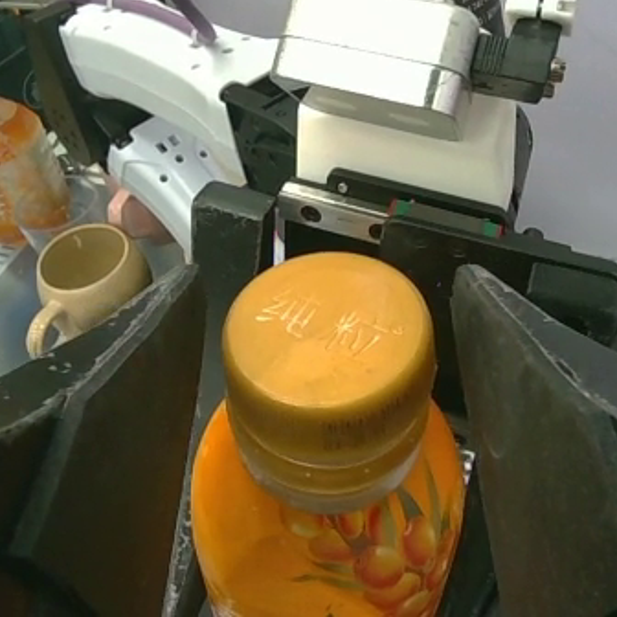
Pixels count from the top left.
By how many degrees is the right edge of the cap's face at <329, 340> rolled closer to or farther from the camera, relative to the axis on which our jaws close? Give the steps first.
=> Normal (right, down, forward): (-0.06, -0.62, -0.78)
Line between the fingertips: (1.00, 0.00, -0.04)
Result: 2° closer to the camera
